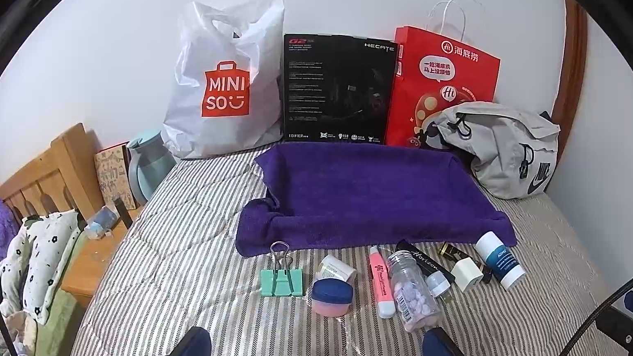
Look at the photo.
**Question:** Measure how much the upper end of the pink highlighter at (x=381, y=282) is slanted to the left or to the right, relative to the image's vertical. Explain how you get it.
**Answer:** Ends: upper (x=373, y=246); lower (x=388, y=318)
Result: 12° left.

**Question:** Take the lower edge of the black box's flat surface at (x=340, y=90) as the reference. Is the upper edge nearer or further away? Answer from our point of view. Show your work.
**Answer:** Normal (right, down, forward): x=-0.02, y=0.51, z=-0.86
Result: Nearer.

